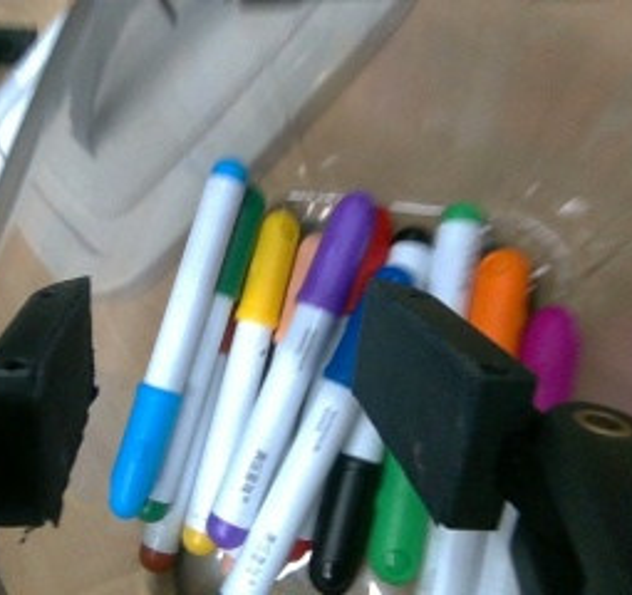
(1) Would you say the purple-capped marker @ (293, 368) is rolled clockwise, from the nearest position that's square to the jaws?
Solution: yes
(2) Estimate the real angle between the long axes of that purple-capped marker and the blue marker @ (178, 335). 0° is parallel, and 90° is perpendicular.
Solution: 11 degrees
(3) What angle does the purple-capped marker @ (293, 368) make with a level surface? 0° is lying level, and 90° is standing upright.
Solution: 4 degrees
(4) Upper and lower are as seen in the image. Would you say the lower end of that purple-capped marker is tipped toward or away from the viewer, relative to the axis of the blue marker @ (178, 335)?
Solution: away
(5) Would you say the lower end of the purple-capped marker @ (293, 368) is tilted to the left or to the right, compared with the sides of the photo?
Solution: left
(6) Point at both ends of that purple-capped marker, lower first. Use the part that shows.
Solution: (219, 545) and (365, 194)
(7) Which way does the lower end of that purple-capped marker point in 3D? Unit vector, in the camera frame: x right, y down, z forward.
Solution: (-0.37, 0.92, -0.16)
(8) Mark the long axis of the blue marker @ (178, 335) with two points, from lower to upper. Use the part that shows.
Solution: (122, 517) and (232, 160)
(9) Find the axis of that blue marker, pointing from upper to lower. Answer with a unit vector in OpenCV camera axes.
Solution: (-0.22, 0.93, -0.30)
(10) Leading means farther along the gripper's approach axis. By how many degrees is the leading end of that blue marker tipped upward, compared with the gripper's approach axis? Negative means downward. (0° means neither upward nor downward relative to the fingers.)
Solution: 58
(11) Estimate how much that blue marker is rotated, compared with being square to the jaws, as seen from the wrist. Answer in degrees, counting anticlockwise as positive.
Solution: -20
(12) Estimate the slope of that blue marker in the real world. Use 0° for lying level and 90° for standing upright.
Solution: 3 degrees
